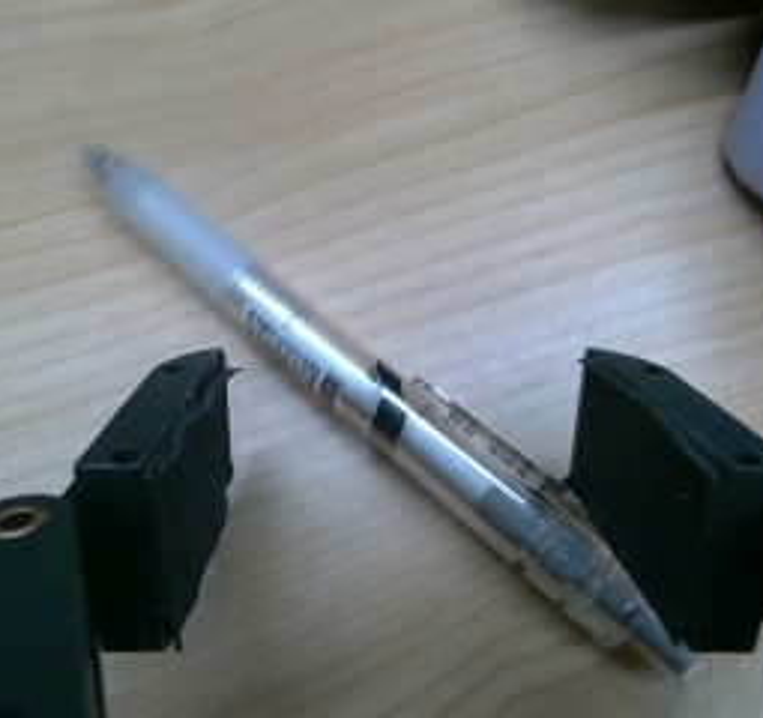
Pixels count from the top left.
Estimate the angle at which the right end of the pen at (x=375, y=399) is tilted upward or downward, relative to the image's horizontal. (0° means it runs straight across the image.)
Down by 40°.
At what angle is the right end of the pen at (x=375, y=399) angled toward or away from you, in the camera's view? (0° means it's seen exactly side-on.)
Toward by 20°.
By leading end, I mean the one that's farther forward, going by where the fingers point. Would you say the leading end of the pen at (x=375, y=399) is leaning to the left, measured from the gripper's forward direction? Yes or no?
Yes.
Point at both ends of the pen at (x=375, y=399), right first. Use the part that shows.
(x=698, y=666) and (x=81, y=155)
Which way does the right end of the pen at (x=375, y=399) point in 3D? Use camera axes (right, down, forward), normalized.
(0.75, 0.60, -0.29)
